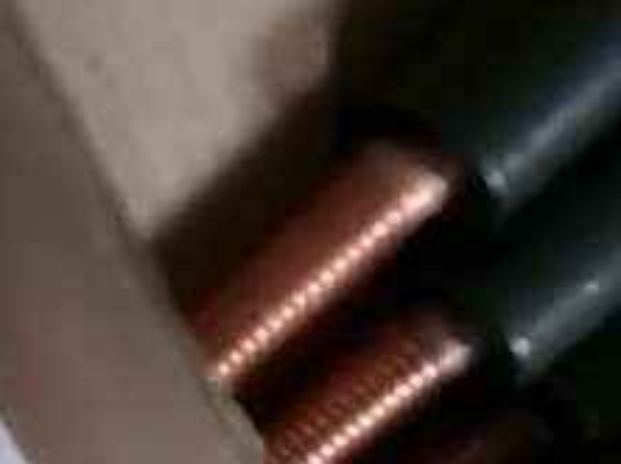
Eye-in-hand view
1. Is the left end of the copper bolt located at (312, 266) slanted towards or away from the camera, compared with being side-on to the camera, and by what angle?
4° towards the camera
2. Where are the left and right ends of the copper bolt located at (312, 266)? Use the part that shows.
(204, 367) and (430, 155)
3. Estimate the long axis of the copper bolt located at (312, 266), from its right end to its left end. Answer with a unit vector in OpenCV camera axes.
x=-0.70, y=0.71, z=-0.09
